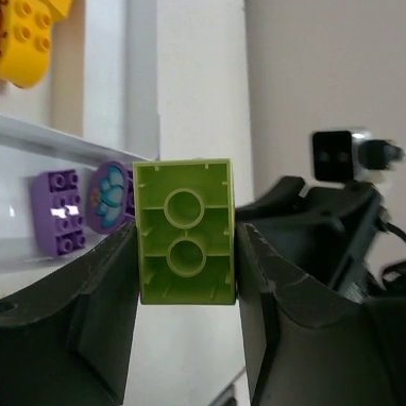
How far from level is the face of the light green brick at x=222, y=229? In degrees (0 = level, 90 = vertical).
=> 73°
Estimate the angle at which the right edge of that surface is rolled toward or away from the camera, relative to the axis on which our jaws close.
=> toward the camera by 5°
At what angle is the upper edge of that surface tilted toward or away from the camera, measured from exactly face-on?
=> toward the camera by 8°
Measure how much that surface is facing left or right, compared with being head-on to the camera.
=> left by 4°
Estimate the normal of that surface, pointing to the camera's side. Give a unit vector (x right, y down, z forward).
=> [-0.12, 0.08, -0.99]
